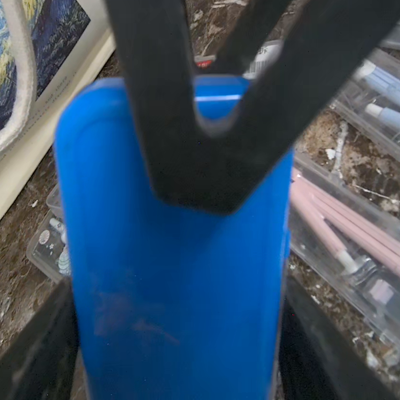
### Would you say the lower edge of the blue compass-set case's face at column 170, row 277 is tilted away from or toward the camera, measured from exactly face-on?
Away.

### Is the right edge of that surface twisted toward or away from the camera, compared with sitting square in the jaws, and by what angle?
1 degree toward.

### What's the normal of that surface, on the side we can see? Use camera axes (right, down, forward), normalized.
x=0.05, y=0.51, z=-0.86

